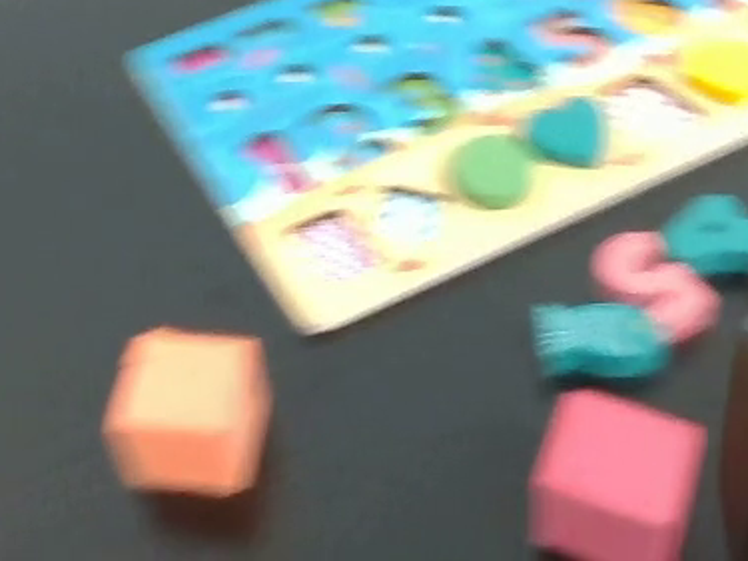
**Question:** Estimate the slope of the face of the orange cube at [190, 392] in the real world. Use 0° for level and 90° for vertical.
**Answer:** 1°

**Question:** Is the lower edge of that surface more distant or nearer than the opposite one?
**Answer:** nearer

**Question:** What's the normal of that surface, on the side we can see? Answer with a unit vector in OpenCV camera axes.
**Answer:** x=-0.04, y=-0.65, z=-0.76

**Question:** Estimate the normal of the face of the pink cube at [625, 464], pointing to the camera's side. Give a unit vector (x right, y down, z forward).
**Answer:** x=-0.03, y=-0.65, z=-0.76

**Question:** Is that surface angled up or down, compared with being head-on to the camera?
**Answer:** up

